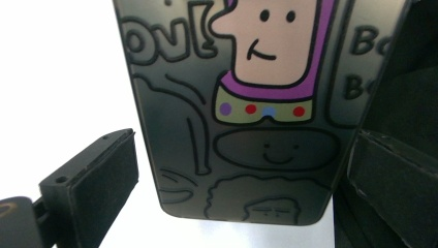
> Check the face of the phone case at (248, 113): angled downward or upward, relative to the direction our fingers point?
Downward.
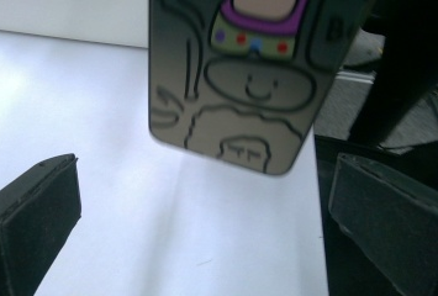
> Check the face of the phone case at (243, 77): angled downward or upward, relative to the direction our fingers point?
Downward.
